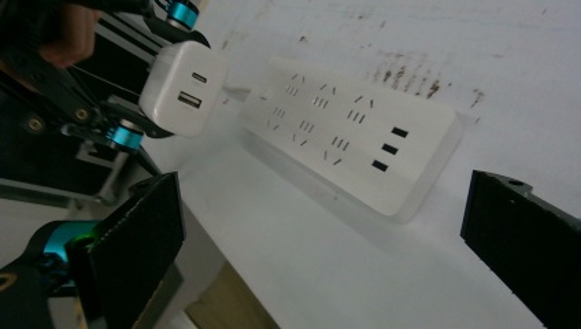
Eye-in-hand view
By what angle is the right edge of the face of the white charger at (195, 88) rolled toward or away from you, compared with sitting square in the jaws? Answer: 29° away.
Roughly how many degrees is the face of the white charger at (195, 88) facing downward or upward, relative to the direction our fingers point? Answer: 1° up.
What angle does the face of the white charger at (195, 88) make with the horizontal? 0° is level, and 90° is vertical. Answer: 76°.
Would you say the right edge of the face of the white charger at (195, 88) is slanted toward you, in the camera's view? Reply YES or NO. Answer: NO
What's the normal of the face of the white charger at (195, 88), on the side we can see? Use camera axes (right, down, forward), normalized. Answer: (0.49, 0.26, -0.83)
